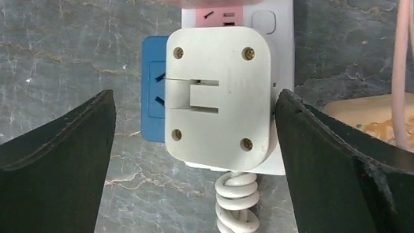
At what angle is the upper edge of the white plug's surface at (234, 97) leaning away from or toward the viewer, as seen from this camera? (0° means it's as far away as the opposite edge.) 5 deg toward.
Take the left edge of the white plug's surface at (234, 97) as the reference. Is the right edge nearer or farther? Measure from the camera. Nearer.
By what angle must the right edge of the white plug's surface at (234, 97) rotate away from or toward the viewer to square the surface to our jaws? Turn it 28 deg away from the viewer.
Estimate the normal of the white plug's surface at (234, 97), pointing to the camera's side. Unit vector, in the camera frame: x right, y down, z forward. [-0.46, 0.13, -0.88]
